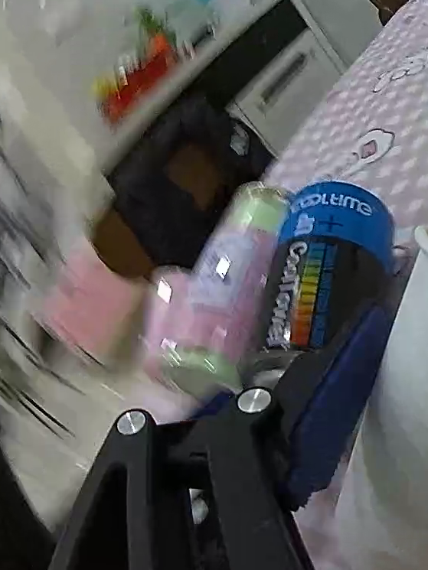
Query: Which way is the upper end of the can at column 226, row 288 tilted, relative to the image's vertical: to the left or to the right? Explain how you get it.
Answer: Ends: upper column 270, row 183; lower column 192, row 395
Result: right
